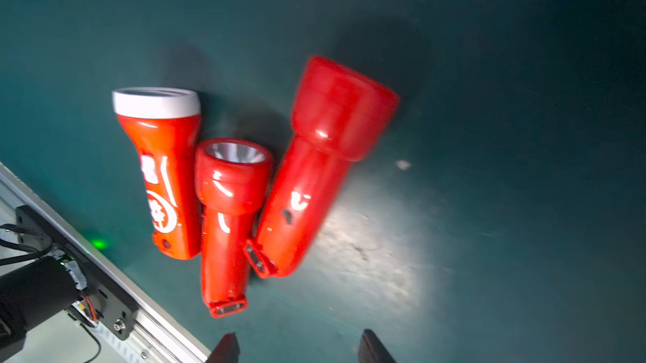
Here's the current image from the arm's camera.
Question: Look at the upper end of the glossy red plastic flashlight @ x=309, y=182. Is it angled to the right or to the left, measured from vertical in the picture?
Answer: To the right.

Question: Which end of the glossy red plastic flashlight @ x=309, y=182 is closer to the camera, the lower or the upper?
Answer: The upper end.

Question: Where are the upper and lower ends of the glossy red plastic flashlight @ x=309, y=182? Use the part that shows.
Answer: x=356, y=72 and x=266, y=279

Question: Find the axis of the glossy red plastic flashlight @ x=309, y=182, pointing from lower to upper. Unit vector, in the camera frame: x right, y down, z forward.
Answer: x=0.41, y=-0.84, z=-0.35

